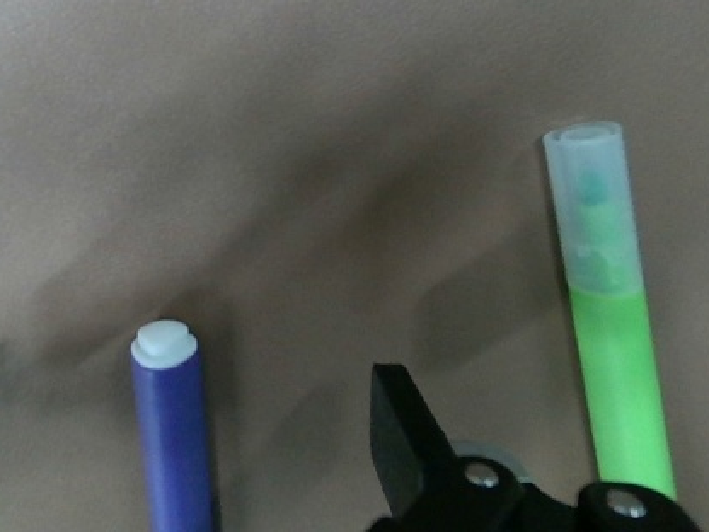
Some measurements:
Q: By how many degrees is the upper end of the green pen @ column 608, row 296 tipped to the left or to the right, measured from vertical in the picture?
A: Left by 10 degrees
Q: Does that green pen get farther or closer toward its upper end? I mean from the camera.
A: Closer
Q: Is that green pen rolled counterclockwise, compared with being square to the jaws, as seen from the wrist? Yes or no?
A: Yes
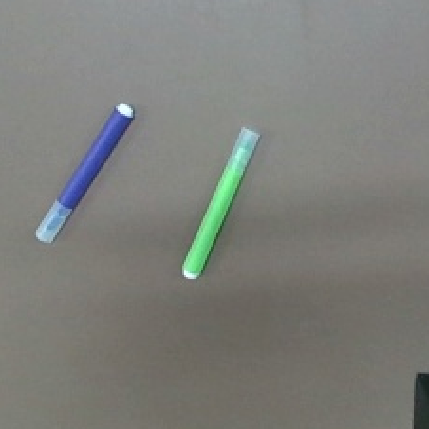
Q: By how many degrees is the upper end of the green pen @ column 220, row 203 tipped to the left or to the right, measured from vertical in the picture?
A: Right by 24 degrees
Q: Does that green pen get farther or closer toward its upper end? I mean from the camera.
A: Closer
